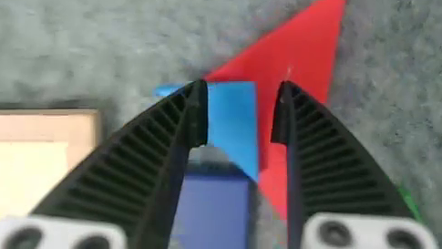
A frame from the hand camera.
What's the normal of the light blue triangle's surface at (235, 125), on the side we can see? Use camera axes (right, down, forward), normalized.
x=-0.07, y=0.22, z=-0.97
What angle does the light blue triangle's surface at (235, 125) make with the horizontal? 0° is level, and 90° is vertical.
4°
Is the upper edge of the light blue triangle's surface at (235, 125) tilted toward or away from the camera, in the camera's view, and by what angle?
13° toward
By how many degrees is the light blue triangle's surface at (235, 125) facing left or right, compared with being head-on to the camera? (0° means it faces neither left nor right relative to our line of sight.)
2° left
